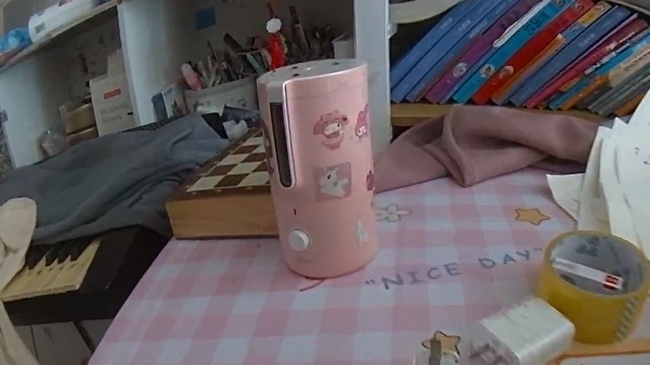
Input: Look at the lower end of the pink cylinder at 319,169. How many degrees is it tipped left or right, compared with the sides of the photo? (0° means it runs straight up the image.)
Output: Right by 6°
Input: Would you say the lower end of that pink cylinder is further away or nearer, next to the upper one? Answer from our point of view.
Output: Further away
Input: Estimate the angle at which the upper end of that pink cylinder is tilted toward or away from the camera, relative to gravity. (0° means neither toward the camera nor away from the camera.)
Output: 0°
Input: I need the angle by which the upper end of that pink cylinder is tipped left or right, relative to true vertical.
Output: Right by 1°
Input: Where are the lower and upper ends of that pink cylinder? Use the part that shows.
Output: 333,277 and 310,62
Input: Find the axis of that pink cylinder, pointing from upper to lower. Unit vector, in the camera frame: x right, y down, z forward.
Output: x=0.12, y=0.91, z=0.40
